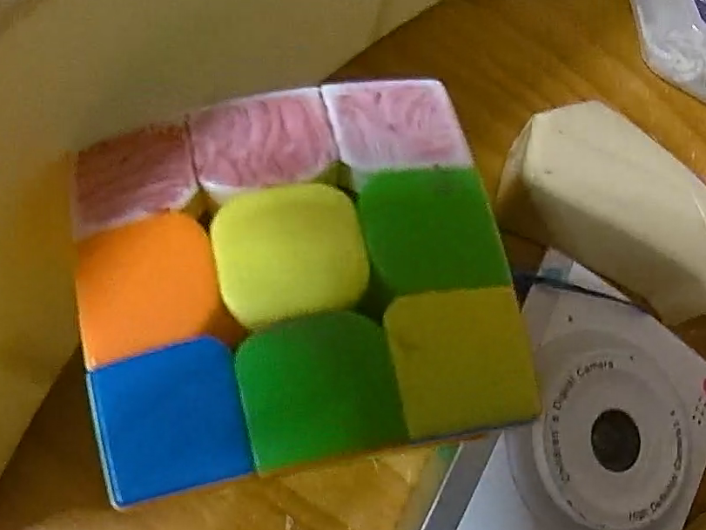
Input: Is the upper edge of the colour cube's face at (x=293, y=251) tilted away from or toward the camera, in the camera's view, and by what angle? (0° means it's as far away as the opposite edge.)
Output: Away by 24°
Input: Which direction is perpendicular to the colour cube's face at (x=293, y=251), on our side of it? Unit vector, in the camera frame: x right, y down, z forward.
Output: (0.10, -0.39, -0.92)
